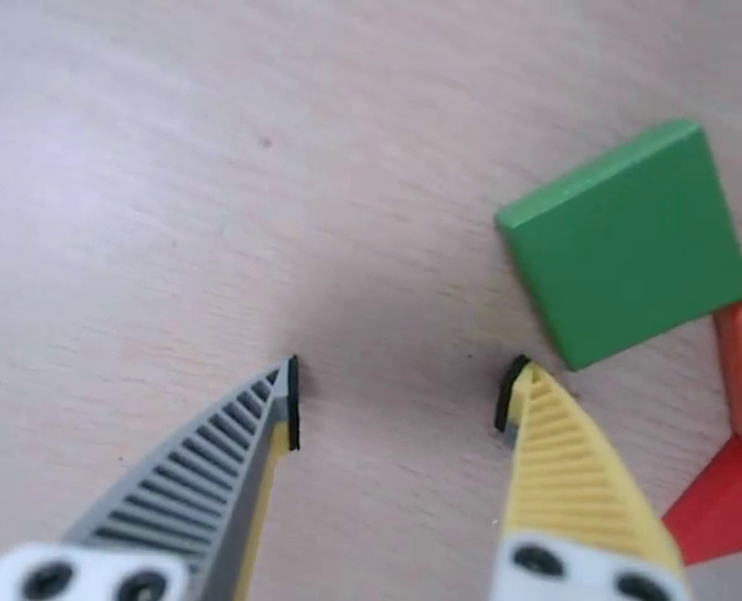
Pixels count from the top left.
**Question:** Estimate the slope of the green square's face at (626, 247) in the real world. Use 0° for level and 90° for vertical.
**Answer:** 1 deg

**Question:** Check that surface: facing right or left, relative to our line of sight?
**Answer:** Right

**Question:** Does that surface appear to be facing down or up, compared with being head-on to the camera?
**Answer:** Down

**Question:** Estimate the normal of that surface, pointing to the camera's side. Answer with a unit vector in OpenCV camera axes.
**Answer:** x=0.07, y=0.41, z=-0.91

